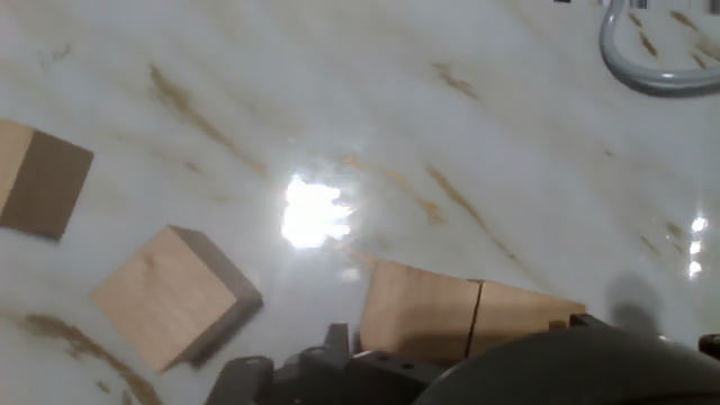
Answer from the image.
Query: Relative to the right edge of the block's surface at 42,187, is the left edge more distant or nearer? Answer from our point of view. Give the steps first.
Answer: Normal (right, down, forward): (0.95, 0.28, -0.11)
Result: Nearer
